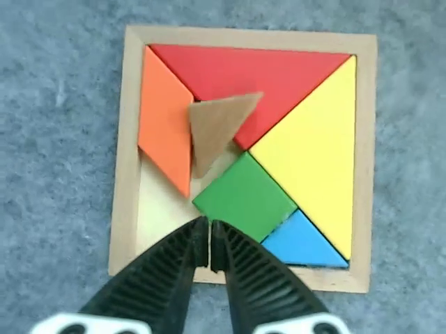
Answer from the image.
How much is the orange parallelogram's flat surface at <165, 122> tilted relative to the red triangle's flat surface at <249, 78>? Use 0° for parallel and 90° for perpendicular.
6 deg

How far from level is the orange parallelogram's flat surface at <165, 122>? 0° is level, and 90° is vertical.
4 deg

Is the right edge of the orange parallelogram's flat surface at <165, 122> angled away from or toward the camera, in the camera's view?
Toward

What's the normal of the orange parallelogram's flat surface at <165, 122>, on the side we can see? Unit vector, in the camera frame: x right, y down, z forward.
(-0.10, -0.05, -0.99)

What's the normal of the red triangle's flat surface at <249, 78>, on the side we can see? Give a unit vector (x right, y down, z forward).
(-0.03, -0.11, -0.99)

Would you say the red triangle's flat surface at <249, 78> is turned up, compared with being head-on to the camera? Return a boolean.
True

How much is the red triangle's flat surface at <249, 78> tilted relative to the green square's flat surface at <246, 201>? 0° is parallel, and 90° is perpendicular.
5 deg

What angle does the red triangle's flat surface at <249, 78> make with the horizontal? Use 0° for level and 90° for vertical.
3 deg

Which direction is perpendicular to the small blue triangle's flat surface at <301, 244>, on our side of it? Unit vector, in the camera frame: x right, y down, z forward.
(-0.03, -0.04, -1.00)

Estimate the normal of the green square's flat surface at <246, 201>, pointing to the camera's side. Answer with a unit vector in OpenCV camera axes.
(-0.07, -0.04, -1.00)

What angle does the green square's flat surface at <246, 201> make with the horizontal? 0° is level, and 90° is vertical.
2 deg

